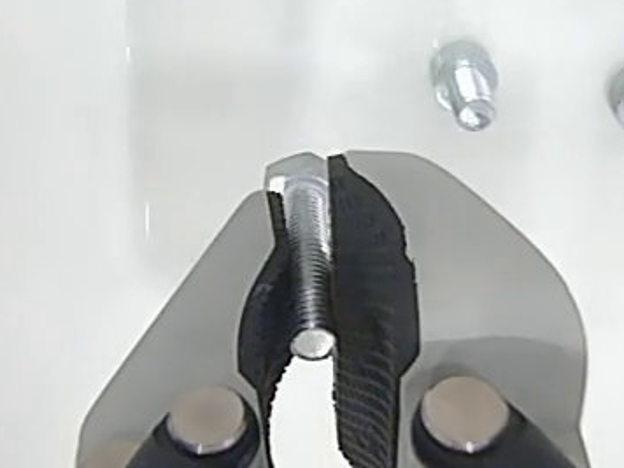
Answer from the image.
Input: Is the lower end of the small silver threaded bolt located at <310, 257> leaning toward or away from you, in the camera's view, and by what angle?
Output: 0°.
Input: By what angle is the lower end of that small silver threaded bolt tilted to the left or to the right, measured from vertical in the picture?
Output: 4° to the right.
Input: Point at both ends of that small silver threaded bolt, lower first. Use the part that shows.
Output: <316, 360> and <303, 154>
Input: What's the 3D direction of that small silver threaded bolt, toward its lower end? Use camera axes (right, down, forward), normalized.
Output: x=0.06, y=1.00, z=-0.03
